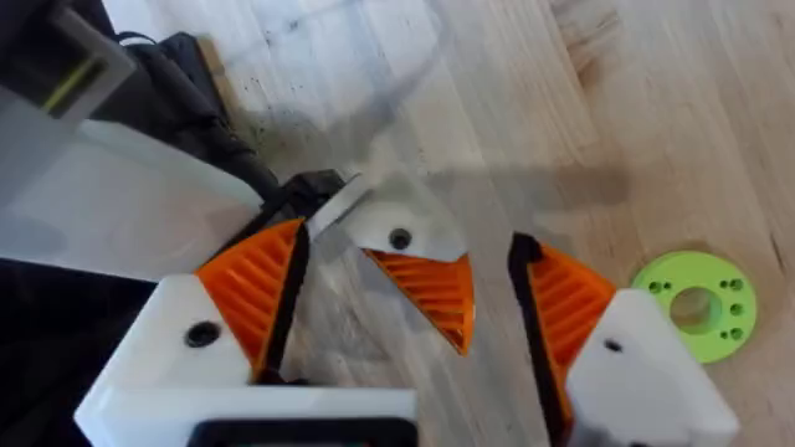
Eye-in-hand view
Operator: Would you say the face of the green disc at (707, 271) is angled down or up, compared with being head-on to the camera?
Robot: down
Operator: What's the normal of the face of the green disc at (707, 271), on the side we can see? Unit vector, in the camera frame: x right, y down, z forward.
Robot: (-0.17, 0.10, -0.98)
